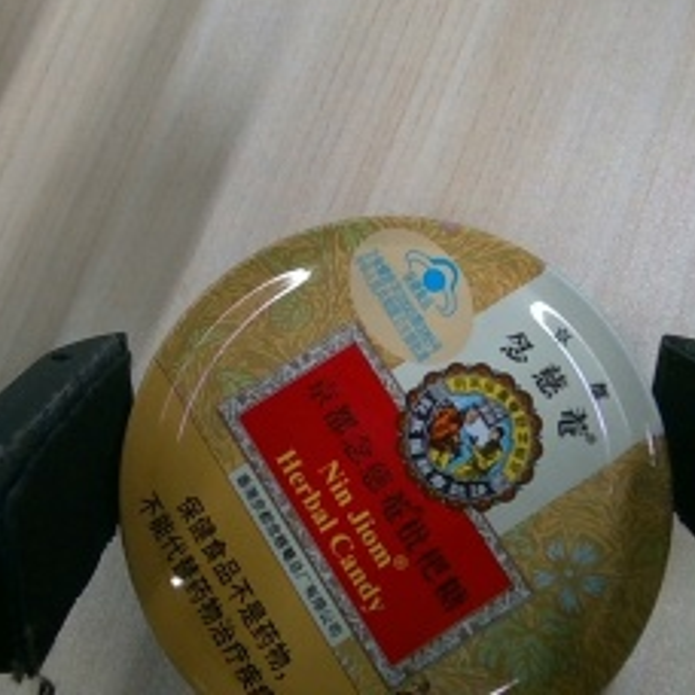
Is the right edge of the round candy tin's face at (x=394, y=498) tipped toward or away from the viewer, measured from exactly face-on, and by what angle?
4° away
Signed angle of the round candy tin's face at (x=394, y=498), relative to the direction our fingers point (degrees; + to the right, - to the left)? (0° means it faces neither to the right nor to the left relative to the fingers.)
-1
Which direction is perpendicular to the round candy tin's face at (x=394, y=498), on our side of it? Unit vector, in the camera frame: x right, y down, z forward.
(0.00, -0.11, -0.99)
